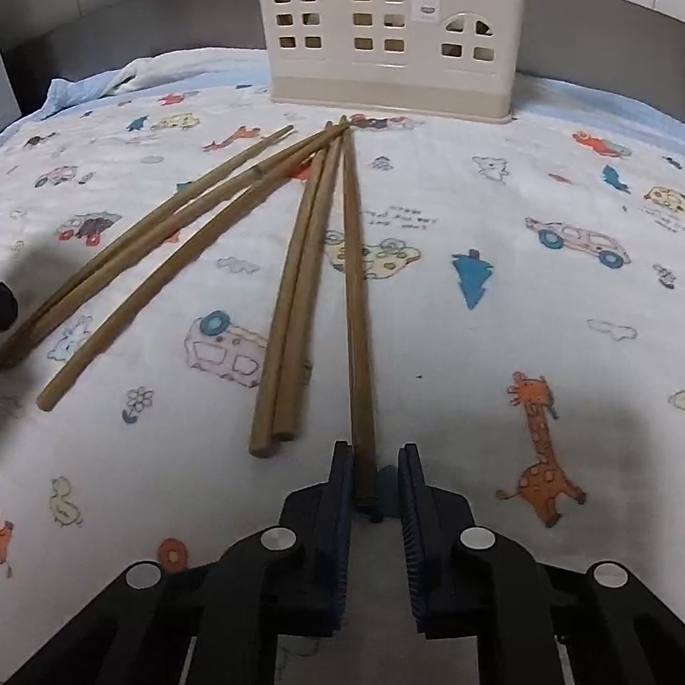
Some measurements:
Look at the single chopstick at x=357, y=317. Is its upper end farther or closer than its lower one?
farther

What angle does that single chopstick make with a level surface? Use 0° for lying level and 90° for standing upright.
1°

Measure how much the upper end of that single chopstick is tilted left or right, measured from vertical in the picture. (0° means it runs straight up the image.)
left by 3°

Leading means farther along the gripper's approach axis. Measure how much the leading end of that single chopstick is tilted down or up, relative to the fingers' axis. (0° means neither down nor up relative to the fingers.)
up by 39°

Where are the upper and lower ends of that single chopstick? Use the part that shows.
x=348, y=130 and x=367, y=505

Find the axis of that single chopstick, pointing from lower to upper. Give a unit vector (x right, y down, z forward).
[-0.02, -0.80, 0.60]

